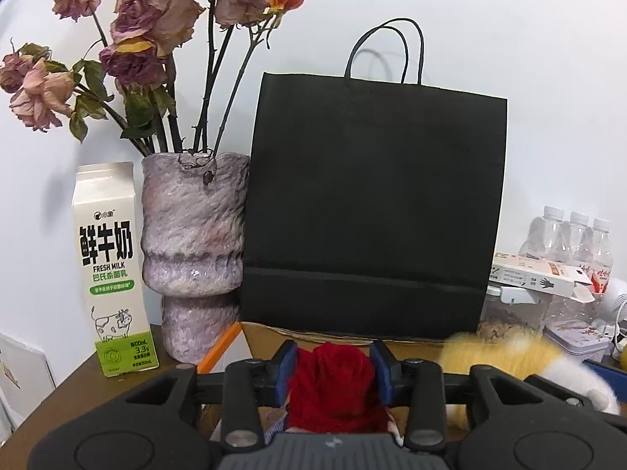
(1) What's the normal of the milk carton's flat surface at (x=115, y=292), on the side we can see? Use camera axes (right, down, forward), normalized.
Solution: [0.57, 0.16, -0.81]
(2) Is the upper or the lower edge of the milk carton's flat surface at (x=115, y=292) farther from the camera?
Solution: the lower edge
